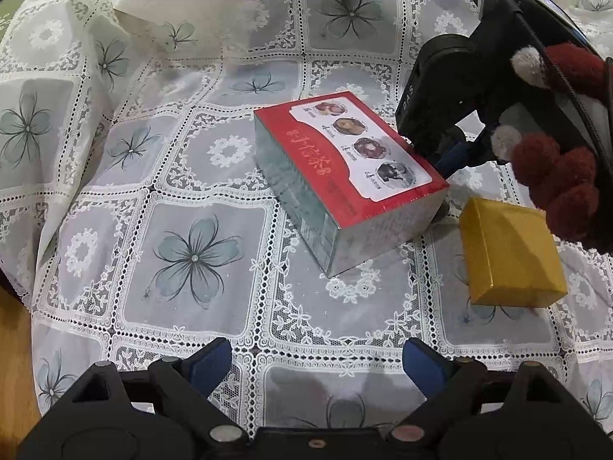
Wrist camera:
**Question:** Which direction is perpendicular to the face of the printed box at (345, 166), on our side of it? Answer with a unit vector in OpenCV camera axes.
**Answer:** x=0.05, y=-0.58, z=-0.81

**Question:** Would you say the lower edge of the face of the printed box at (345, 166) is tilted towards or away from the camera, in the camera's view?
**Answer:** Towards.

